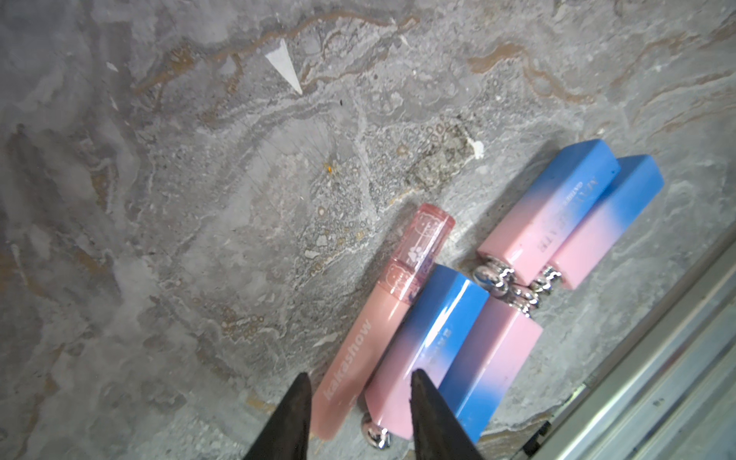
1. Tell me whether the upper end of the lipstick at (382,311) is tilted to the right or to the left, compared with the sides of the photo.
to the right
